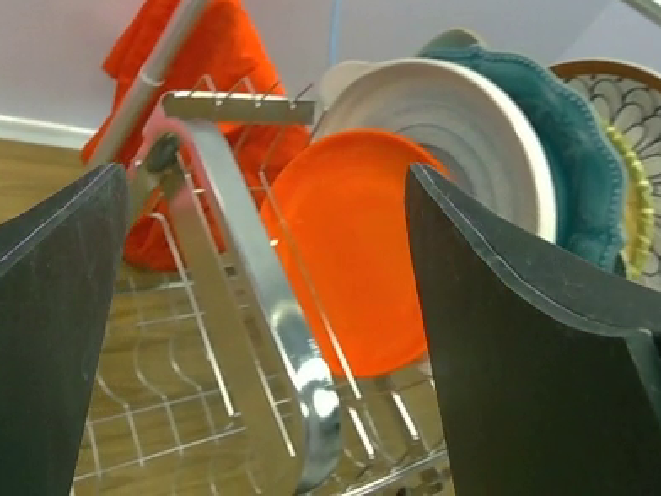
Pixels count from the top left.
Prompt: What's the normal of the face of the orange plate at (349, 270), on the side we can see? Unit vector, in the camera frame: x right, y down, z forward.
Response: x=-0.43, y=-0.18, z=-0.89

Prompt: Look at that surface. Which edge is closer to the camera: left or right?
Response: The right edge

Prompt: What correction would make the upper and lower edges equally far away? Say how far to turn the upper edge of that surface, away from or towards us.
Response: Turn it towards us by 9°

